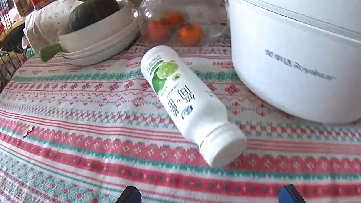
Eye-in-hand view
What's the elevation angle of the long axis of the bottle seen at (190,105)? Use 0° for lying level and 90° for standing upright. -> 5°
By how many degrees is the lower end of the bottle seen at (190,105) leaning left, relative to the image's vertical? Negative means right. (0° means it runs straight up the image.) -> -37
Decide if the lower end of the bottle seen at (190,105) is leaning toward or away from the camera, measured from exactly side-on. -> Toward the camera
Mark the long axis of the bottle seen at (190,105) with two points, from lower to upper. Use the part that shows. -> (232,160) and (149,49)
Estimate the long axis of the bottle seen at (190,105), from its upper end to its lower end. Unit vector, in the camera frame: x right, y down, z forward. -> [0.46, 0.64, -0.62]
